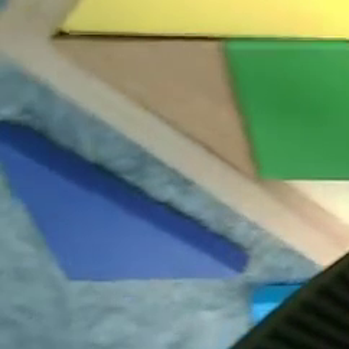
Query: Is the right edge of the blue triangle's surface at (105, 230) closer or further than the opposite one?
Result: Closer
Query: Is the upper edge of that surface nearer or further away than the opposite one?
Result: Nearer
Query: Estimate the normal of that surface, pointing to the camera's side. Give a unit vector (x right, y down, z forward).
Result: x=-0.35, y=0.59, z=-0.73
